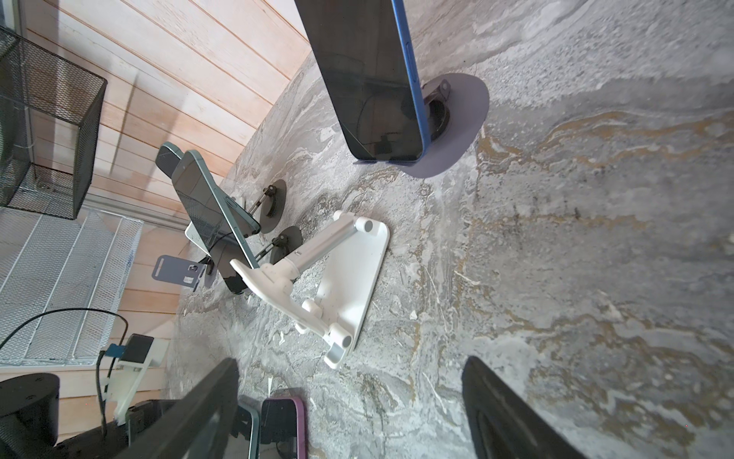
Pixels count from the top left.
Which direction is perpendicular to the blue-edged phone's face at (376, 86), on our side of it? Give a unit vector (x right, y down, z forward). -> (-0.66, 0.59, -0.47)
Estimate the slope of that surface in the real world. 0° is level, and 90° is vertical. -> 52 deg
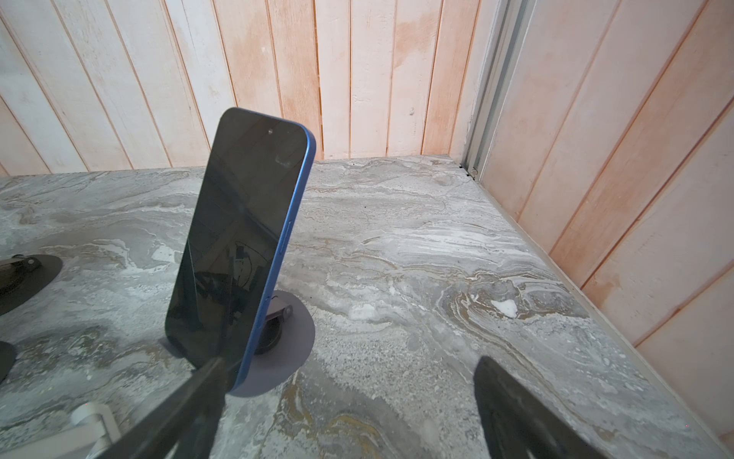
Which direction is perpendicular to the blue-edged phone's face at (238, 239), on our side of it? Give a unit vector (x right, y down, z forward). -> (-0.34, -0.04, -0.94)
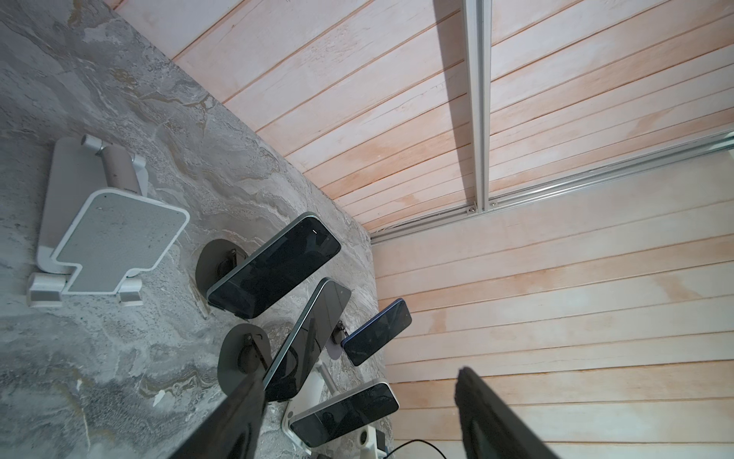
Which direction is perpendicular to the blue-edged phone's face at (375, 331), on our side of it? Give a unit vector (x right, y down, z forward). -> (0.45, 0.29, -0.85)
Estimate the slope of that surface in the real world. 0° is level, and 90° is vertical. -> 52 deg
